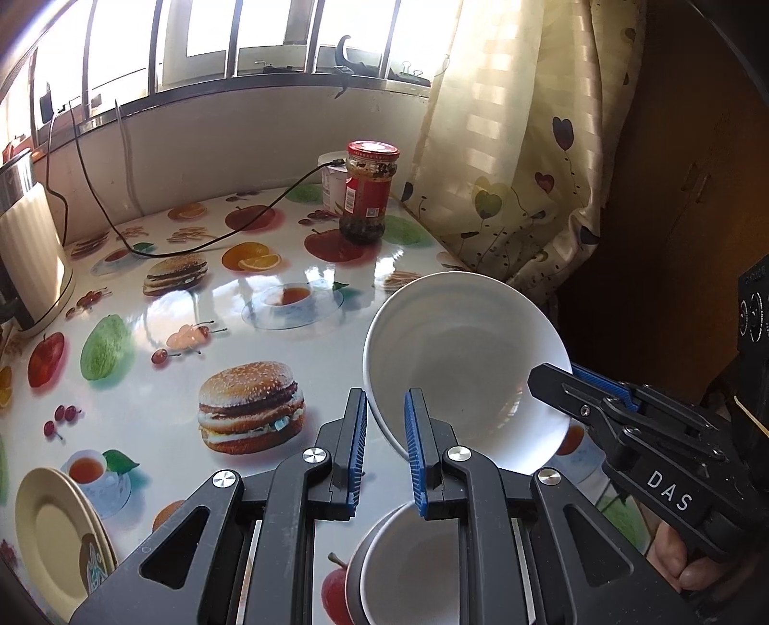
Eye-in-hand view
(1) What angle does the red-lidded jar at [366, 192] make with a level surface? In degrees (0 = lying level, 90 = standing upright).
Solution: 88°
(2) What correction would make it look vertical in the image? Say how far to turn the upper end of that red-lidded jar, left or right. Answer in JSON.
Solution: {"turn": "left", "degrees": 9}
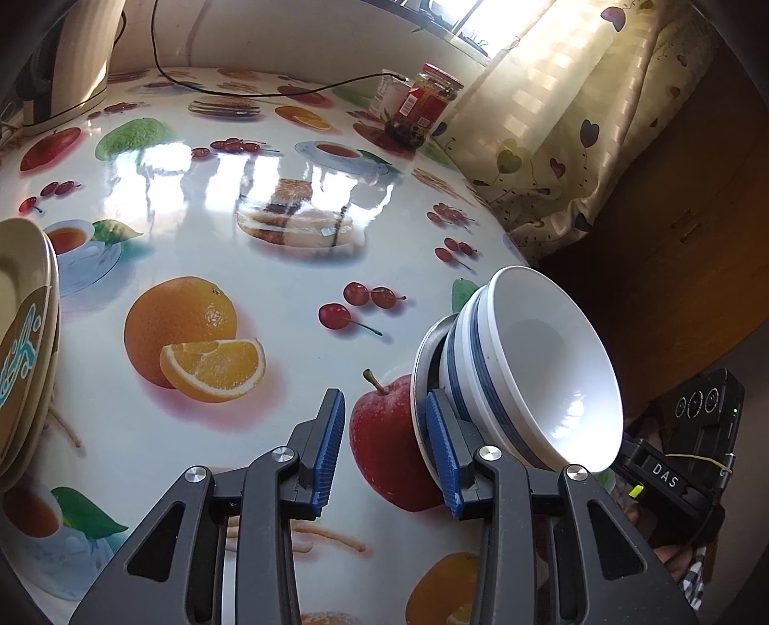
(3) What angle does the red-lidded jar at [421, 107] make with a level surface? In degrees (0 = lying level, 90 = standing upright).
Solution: 88°
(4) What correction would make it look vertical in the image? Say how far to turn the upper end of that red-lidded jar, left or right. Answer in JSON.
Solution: {"turn": "left", "degrees": 32}
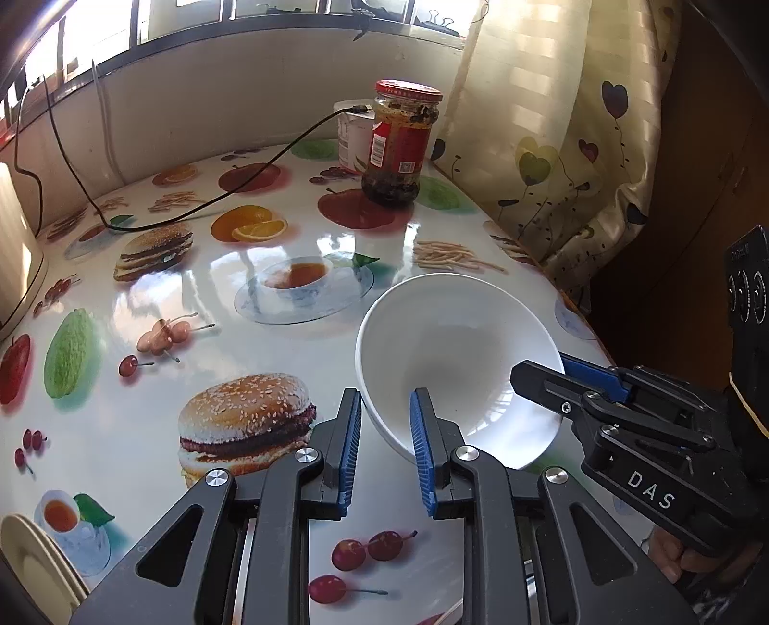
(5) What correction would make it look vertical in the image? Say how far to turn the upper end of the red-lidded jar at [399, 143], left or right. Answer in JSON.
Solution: {"turn": "left", "degrees": 14}
